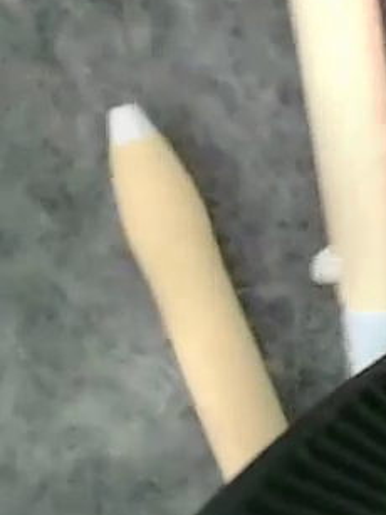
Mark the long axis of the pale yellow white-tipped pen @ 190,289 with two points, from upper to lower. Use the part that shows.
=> 121,105 and 257,467
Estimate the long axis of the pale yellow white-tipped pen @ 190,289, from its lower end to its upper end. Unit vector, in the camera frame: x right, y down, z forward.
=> [-0.33, -0.94, -0.06]
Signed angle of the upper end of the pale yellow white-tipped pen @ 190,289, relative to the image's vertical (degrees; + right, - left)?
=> -20
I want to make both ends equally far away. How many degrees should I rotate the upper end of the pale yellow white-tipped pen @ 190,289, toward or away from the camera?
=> Turn it away from the camera by 6°
